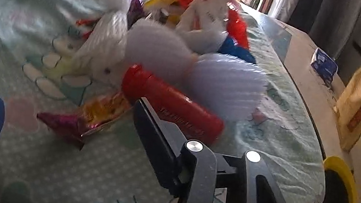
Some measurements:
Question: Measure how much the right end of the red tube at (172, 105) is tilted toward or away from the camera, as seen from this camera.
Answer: 1° toward the camera

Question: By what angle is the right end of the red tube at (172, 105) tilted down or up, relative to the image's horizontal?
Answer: 35° down

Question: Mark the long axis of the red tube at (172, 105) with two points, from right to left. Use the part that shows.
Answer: (217, 137) and (126, 72)

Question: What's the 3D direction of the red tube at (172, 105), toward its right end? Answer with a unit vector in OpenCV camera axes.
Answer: (0.82, 0.57, 0.00)

